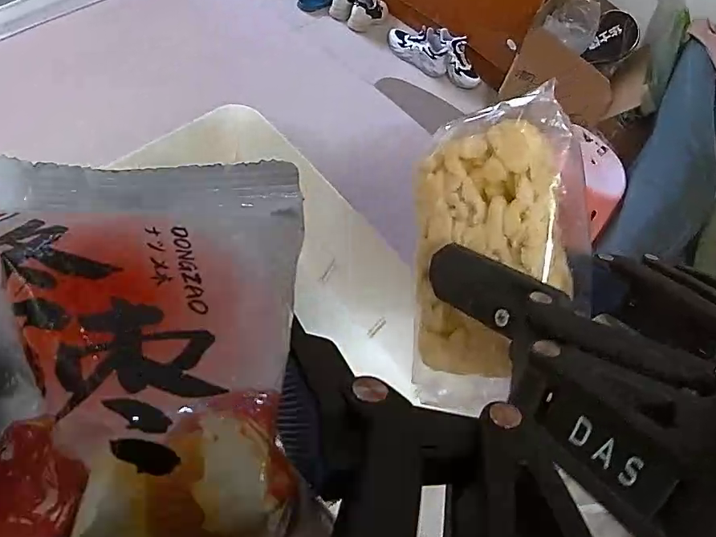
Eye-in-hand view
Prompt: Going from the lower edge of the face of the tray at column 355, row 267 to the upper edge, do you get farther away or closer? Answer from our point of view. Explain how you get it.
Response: Normal (right, down, forward): x=-0.67, y=0.50, z=-0.55
Result: Closer

